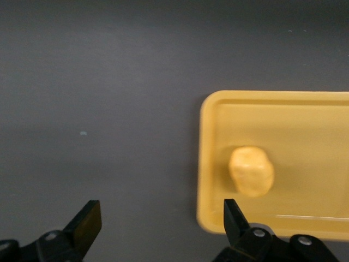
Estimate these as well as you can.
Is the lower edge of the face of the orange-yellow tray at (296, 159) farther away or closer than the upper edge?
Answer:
farther away
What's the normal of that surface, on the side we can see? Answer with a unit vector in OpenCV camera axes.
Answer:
[-0.08, 0.17, -0.98]
